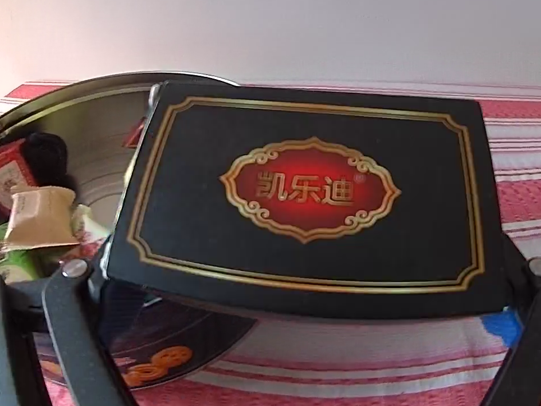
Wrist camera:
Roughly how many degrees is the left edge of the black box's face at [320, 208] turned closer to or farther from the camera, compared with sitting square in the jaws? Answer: farther from the camera by 2 deg
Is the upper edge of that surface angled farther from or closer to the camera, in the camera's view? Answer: farther from the camera
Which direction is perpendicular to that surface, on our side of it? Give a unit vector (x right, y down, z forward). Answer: x=-0.11, y=-0.34, z=-0.93
